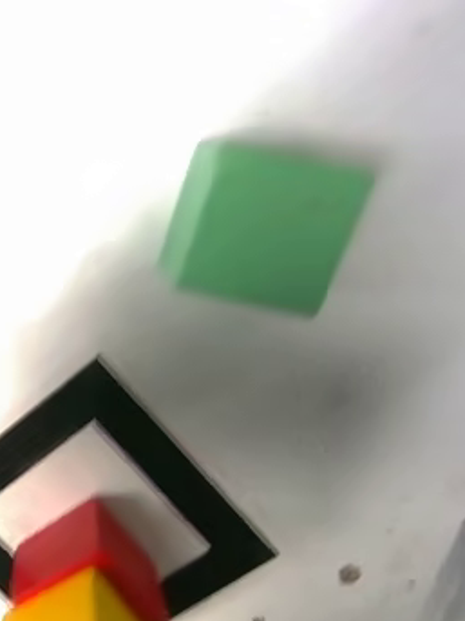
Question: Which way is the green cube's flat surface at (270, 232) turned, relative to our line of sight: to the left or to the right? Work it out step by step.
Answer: Normal (right, down, forward): (0.21, 0.20, -0.96)
Result: Right.

